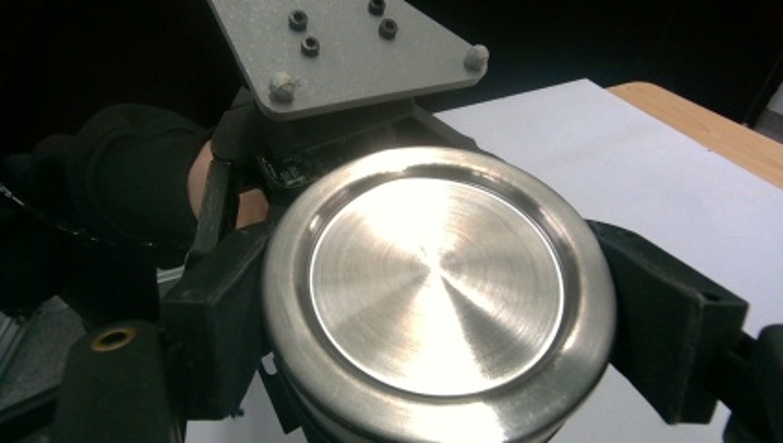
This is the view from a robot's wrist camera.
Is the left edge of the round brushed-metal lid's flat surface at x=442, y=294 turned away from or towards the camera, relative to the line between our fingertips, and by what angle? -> Away from the camera by 1°
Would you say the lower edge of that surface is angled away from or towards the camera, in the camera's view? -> Towards the camera
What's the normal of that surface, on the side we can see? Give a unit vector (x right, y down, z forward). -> x=0.00, y=-0.54, z=-0.84
